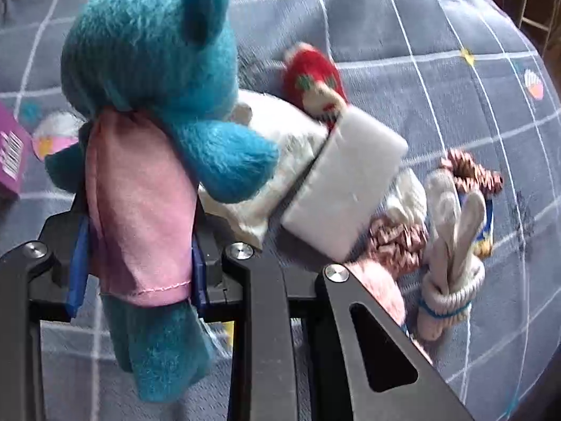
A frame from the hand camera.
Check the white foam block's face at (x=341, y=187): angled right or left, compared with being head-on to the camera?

Right.

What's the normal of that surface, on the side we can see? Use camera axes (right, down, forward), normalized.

(0.11, 0.20, -0.97)

